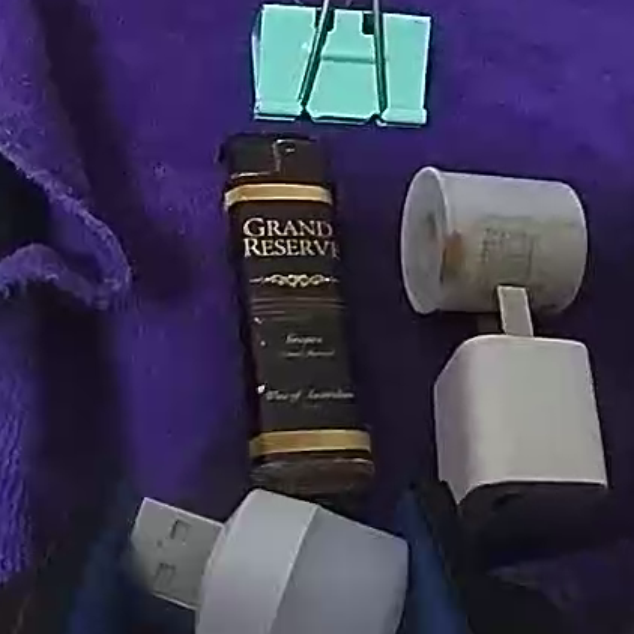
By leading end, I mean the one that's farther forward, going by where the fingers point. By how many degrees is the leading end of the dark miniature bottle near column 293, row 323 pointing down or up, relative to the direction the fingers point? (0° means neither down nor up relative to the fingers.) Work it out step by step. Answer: Ends: upper column 270, row 131; lower column 316, row 515
Axis, lower to upper (right, down, forward): [-0.12, -0.88, 0.47]
Fingers: [-0.07, -0.31, 0.95]
Result: 43° up
